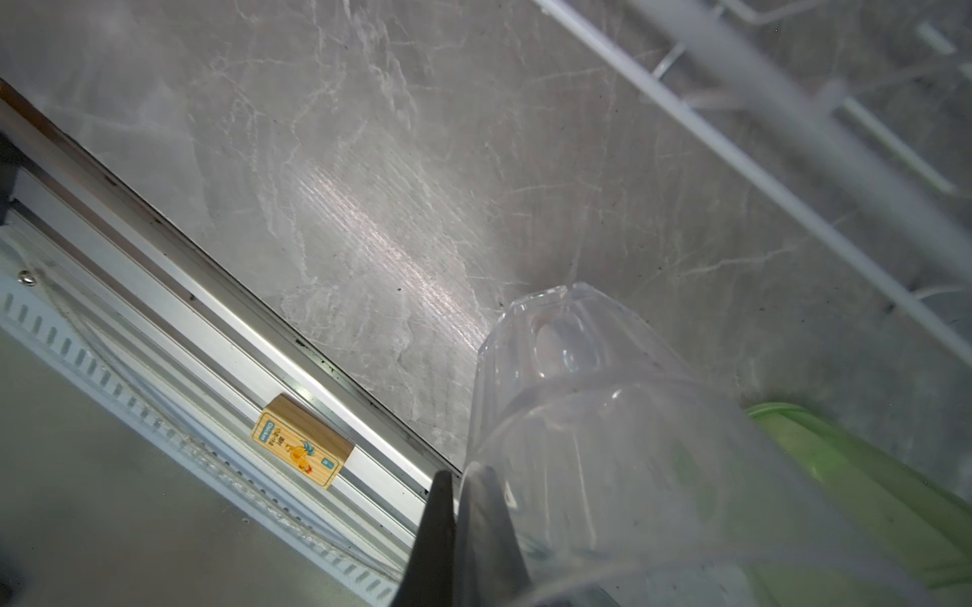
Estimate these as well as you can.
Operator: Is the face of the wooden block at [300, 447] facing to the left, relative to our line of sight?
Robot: yep
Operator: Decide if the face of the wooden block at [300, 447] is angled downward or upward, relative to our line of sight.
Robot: downward
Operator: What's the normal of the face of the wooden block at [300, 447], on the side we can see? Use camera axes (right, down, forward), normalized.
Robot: (-0.09, 0.33, -0.94)
